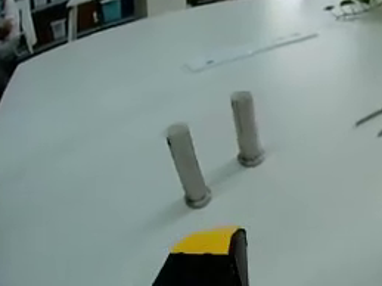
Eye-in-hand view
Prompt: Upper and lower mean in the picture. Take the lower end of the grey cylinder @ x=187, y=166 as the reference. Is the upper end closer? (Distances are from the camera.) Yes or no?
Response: Yes.

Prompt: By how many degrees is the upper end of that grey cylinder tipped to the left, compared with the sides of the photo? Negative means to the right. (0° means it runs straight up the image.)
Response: 18

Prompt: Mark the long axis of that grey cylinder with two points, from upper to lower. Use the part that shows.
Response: x=175, y=124 and x=201, y=206

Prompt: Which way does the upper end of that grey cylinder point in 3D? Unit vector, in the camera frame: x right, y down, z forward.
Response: x=-0.23, y=-0.84, z=-0.50

